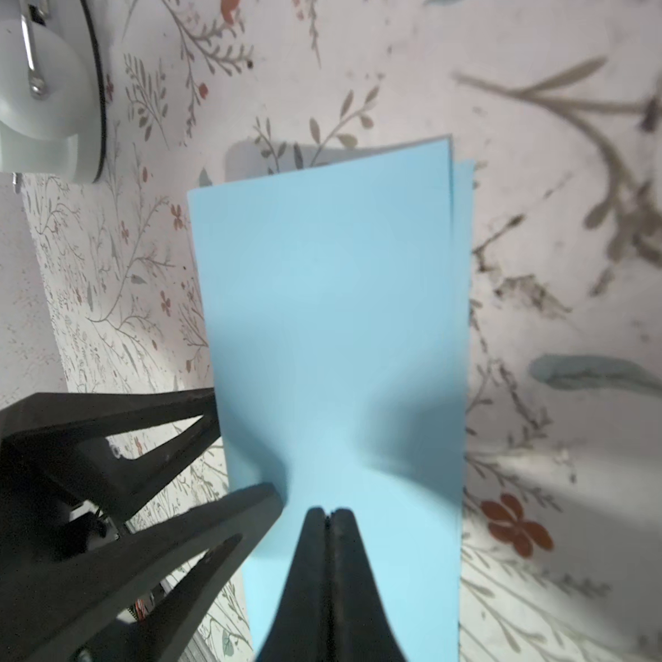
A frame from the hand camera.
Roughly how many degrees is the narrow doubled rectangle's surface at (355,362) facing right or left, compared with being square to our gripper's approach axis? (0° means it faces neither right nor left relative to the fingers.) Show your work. Normal (right, down, forward): (-0.53, 0.26, -0.80)
Fingers: (0.00, -0.48, 0.88)
Result: 33 deg left
